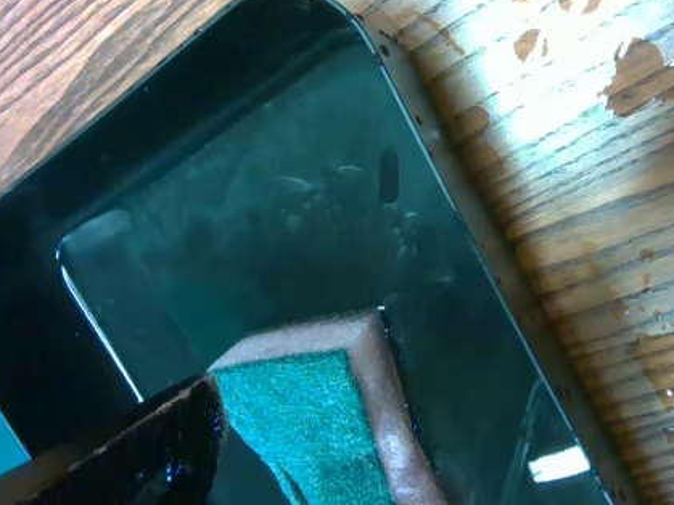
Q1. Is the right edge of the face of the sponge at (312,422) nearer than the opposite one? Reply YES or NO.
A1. YES

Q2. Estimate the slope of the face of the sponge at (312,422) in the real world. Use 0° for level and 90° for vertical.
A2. 3°

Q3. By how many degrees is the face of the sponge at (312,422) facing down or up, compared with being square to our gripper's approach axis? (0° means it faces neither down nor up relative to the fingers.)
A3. 9° up

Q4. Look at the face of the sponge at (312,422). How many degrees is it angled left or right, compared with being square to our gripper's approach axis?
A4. 14° left

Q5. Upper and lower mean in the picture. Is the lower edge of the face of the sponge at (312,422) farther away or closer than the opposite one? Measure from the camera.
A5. farther away

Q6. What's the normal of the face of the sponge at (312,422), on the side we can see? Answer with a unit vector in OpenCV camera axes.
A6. (-0.46, 0.33, -0.82)

